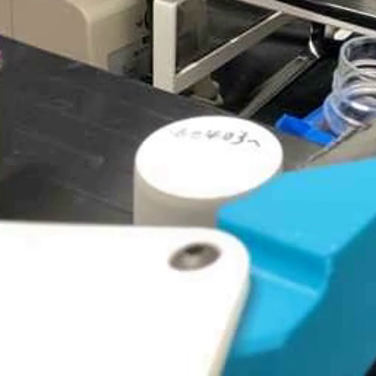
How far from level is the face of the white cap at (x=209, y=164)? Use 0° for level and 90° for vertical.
90 degrees

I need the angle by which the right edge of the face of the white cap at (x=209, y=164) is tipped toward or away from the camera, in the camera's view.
away by 3 degrees

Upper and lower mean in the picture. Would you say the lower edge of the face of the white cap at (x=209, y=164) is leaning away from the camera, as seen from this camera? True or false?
false

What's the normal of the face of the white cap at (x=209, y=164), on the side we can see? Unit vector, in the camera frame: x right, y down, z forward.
x=0.01, y=-0.77, z=-0.63

